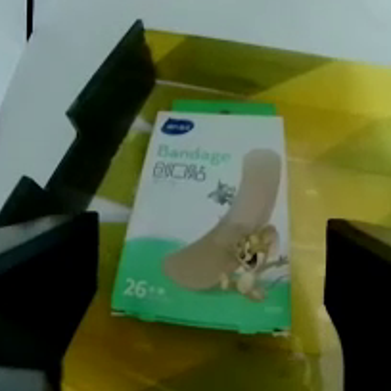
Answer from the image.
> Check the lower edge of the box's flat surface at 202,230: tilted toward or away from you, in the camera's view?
toward
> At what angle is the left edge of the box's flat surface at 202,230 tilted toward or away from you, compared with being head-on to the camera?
3° away
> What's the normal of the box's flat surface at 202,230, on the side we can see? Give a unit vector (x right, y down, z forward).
x=-0.08, y=-0.35, z=-0.93
